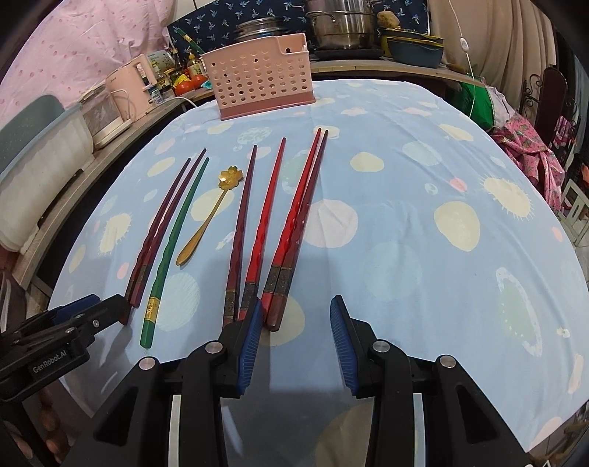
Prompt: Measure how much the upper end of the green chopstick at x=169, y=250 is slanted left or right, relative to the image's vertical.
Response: 18 degrees right

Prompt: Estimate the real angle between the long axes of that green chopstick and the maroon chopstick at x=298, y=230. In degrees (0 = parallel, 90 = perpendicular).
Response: 16 degrees

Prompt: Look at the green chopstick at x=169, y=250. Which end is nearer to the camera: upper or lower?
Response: Lower

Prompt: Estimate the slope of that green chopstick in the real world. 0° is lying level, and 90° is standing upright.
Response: 1 degree

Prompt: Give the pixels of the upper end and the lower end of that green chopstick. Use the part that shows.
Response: x=208, y=157 and x=144, y=348

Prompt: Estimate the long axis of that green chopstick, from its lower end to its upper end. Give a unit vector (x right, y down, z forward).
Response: (-0.04, -0.74, 0.67)

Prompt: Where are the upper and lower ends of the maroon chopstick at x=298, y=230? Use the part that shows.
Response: x=327, y=130 and x=270, y=331

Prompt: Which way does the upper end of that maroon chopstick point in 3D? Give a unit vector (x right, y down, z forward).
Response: (0.22, -0.75, 0.62)

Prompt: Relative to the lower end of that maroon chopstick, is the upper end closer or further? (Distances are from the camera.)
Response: Further

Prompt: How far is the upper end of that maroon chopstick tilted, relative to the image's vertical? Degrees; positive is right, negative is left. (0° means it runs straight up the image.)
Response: 16

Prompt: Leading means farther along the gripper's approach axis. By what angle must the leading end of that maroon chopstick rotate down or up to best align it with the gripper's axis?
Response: Turn it 39 degrees down

